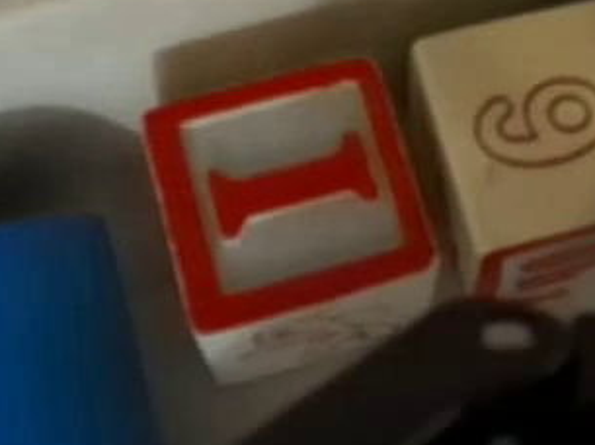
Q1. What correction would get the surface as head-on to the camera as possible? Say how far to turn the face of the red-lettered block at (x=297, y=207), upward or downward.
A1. Turn it downward by 6°.

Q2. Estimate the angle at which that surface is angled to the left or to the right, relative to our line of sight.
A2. To the right by 1°.

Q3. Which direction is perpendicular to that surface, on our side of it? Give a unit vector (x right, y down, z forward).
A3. [0.02, -0.09, -1.00]

